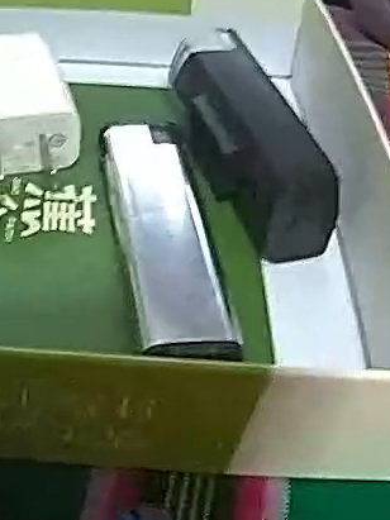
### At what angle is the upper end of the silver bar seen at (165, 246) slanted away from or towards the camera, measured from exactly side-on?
away from the camera by 44°

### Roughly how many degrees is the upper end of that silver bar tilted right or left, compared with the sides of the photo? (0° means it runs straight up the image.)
left by 16°

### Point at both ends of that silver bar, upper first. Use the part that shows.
(128, 121) and (197, 371)

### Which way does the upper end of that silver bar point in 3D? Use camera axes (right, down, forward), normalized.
x=-0.22, y=-0.72, z=0.66

